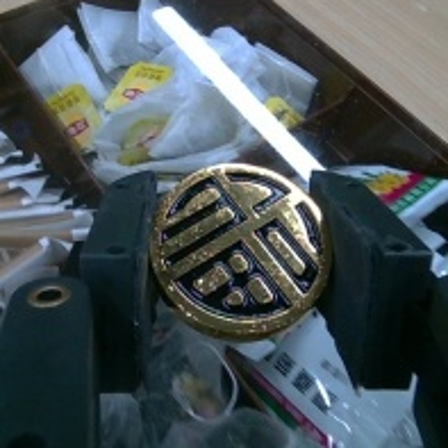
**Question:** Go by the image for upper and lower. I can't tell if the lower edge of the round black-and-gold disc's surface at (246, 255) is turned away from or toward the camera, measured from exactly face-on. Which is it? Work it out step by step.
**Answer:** Normal (right, down, forward): [0.01, -0.41, -0.91]
Result: toward

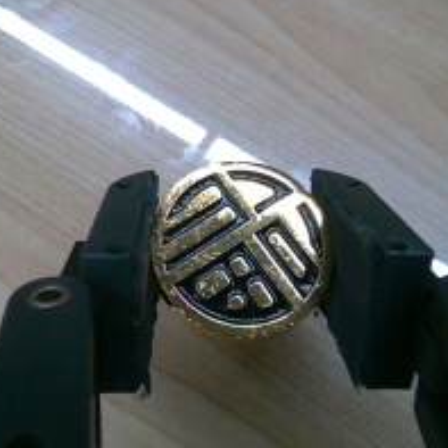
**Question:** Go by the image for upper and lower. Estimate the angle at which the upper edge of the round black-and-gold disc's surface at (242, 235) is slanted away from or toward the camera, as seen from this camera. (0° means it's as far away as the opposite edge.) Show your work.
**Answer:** Normal (right, down, forward): [0.00, -0.25, -0.97]
Result: away by 13 degrees

